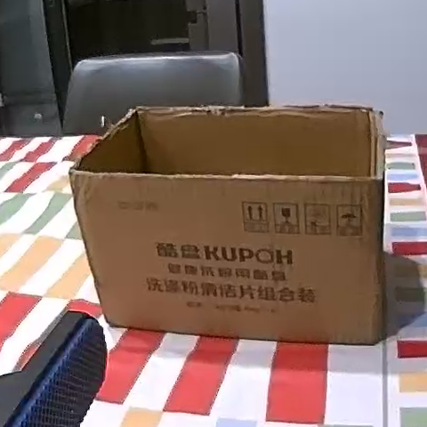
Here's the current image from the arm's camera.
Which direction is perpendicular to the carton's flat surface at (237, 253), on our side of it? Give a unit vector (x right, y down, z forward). x=-0.26, y=0.51, z=-0.82
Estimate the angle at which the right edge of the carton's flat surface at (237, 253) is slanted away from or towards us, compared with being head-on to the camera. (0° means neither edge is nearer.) 15 degrees towards
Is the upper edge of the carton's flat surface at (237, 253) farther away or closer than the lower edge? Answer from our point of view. Closer
